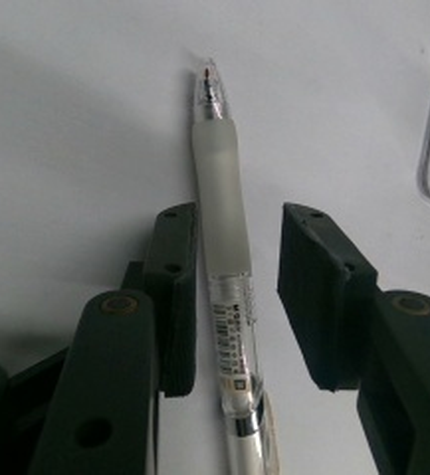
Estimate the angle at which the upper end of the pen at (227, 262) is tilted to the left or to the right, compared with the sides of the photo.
6° left

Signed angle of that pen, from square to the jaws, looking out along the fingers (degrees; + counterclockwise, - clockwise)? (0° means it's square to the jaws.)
6

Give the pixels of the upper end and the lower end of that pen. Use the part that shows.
(206, 60) and (249, 474)

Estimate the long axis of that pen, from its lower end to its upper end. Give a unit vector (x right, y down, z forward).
[-0.10, -0.99, -0.06]

